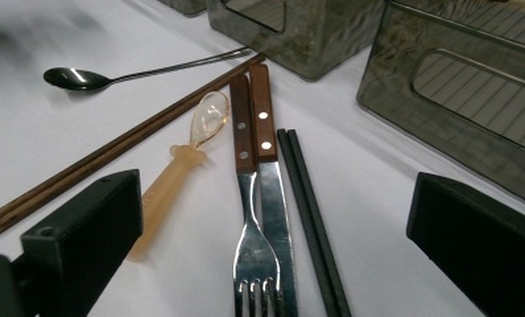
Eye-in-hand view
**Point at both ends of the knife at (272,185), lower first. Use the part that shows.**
(290,316) and (255,65)

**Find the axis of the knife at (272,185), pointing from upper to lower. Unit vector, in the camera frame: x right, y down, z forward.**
[0.11, 0.84, -0.54]

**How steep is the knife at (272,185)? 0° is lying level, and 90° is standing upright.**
6°

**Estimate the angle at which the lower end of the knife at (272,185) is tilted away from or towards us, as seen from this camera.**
towards by 33°

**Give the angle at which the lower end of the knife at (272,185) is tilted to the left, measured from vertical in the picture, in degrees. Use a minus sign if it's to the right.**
-8

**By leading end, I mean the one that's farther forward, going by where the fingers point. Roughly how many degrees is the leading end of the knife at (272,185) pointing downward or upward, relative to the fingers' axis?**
up by 39°

